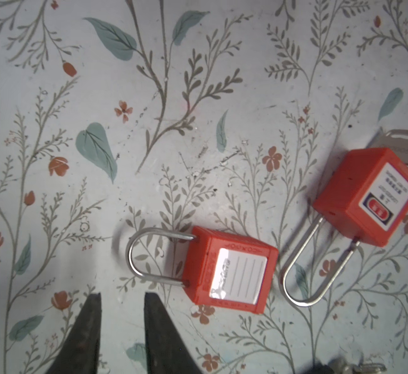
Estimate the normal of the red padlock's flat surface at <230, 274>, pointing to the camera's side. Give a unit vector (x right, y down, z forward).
x=0.46, y=0.08, z=-0.89
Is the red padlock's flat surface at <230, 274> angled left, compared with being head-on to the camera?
No
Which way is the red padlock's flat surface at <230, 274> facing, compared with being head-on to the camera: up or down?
Down
